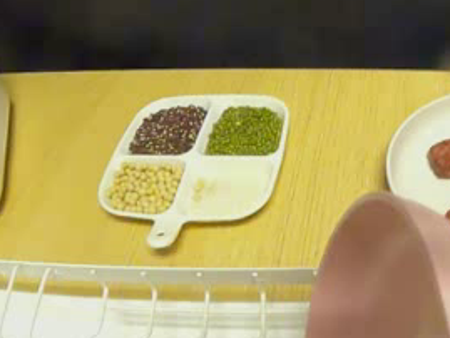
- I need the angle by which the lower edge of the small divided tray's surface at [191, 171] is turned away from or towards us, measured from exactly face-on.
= towards by 42°
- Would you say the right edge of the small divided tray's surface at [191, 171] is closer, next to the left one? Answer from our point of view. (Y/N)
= Y
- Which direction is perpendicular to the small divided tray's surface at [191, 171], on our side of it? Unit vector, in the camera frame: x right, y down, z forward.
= (-0.26, -0.65, -0.72)
